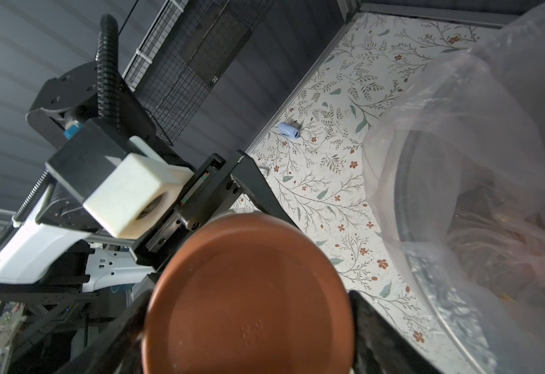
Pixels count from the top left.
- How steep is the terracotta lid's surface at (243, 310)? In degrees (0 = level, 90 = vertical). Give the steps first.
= Normal (right, down, forward): [0.14, 0.00, -0.99]
Up: [-0.54, -0.31, -0.78]
Result: 46°
